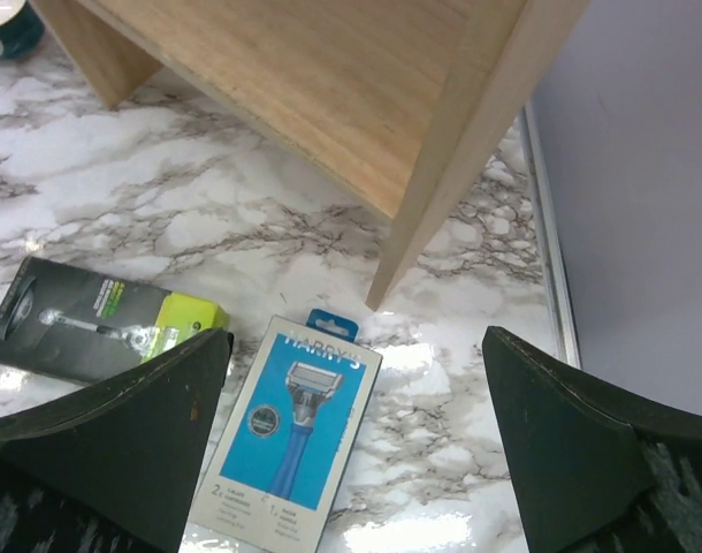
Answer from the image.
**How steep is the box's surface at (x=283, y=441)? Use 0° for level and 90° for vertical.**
1°

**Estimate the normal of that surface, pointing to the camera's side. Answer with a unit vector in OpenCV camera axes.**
(0.05, -0.31, -0.95)

